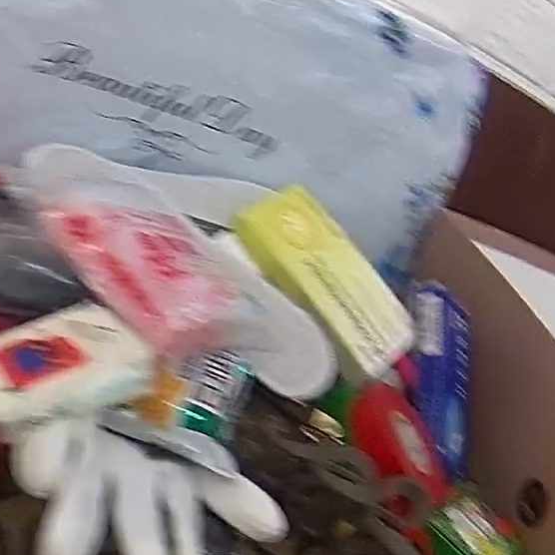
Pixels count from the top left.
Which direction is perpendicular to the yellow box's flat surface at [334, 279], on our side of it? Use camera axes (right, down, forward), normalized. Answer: [0.45, -0.56, -0.69]
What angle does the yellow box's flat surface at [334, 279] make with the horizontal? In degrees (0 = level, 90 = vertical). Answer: 28 degrees
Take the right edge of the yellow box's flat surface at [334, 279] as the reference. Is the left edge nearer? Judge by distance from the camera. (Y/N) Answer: Y
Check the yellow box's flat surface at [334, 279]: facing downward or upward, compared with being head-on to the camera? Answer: up
